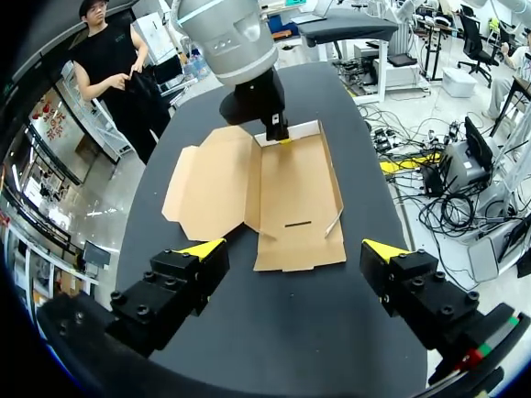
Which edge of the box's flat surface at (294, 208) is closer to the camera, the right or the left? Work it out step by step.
Normal (right, down, forward): x=-0.34, y=-0.46, z=-0.82
Result: the right edge
